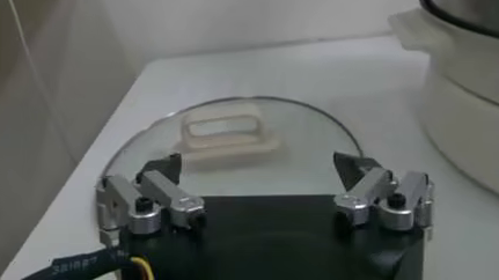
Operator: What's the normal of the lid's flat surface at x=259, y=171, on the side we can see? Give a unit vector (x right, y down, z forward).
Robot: [-0.12, -0.80, -0.59]
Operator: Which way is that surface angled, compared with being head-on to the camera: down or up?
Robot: up
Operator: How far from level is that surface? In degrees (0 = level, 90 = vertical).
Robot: 1°
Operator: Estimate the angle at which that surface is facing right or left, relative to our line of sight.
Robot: 9° left
